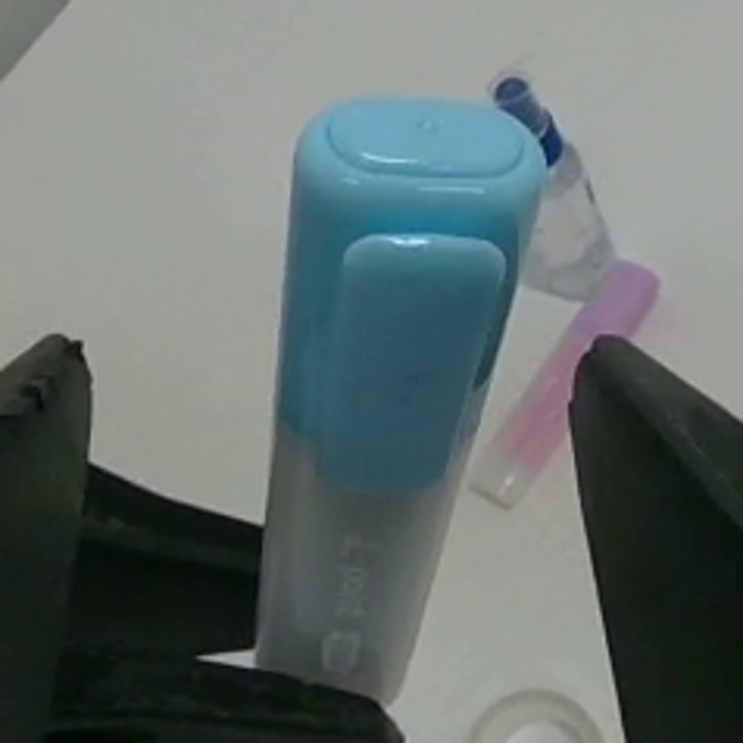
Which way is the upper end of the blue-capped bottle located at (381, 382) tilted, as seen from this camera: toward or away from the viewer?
toward

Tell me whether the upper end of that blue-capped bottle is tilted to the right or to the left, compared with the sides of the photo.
right

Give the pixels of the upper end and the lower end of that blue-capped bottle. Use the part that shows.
(431, 96) and (327, 689)

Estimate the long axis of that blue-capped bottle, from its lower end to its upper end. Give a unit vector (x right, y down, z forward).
x=0.10, y=-0.62, z=-0.78

